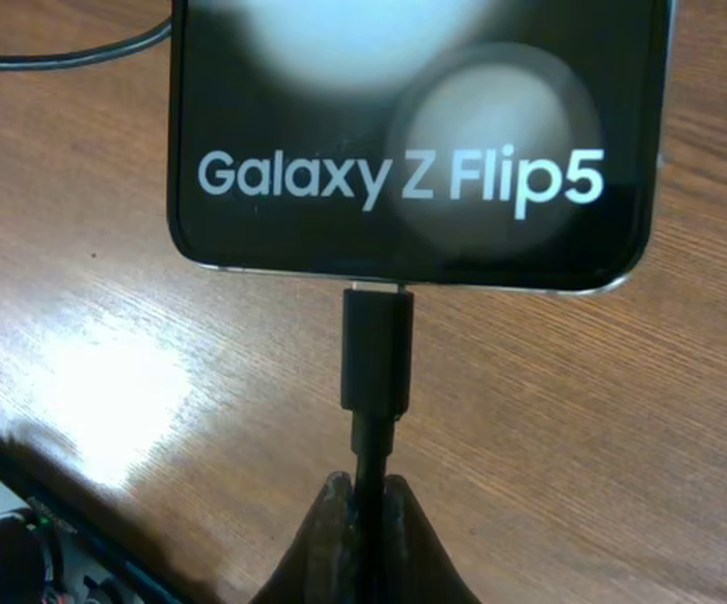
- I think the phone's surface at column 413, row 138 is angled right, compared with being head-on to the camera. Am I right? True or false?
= false
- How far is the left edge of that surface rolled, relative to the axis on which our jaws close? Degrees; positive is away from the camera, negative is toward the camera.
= 17
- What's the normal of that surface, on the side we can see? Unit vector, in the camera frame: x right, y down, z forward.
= [-0.32, 0.06, -0.95]
